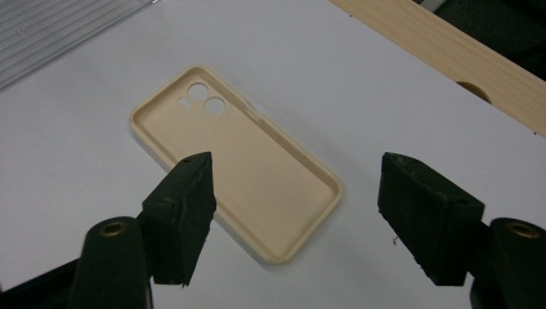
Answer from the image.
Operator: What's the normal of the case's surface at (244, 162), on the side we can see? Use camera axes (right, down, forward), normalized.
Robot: (0.06, -0.37, -0.93)
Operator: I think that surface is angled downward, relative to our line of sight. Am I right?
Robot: nope
